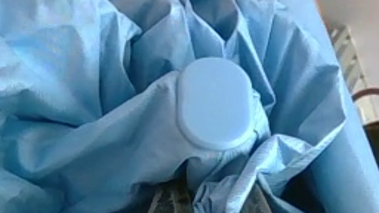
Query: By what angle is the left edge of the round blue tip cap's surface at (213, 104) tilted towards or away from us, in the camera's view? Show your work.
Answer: Normal (right, down, forward): [0.04, -0.47, -0.88]
Result: 5 degrees towards us
